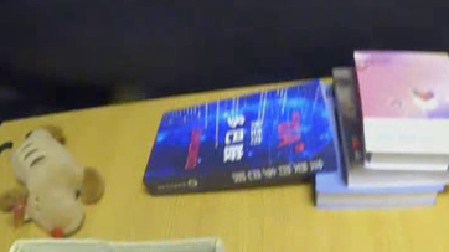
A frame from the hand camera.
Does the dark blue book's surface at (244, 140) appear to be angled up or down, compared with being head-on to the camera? Up.
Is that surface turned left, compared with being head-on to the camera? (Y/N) Y
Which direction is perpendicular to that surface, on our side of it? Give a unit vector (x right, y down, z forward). x=-0.29, y=-0.76, z=-0.58
